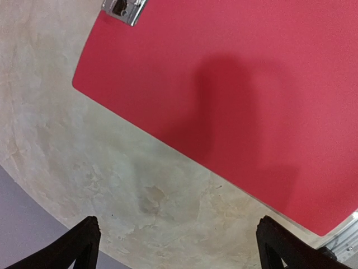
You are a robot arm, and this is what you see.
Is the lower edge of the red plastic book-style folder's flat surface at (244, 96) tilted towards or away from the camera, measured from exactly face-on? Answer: away from the camera
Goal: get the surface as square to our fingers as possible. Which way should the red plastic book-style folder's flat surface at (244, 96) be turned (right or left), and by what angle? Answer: turn it right by 10 deg
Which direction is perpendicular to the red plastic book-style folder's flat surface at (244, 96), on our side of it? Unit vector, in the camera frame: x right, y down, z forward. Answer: (-0.18, 0.39, -0.90)
